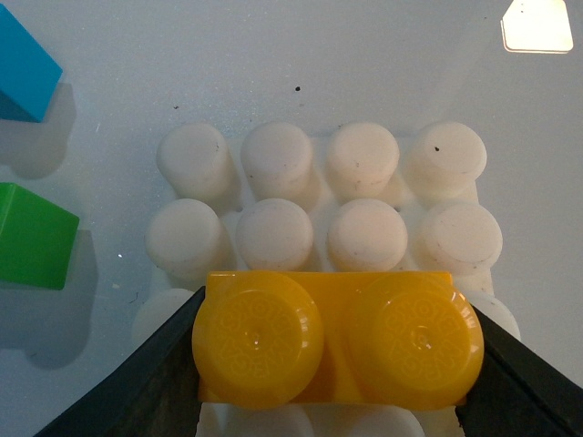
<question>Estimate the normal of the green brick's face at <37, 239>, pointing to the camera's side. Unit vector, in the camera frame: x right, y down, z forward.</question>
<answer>[1.00, 0.06, 0.02]</answer>
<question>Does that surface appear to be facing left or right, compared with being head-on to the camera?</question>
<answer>right</answer>
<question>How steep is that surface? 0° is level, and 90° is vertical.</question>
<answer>86 degrees</answer>
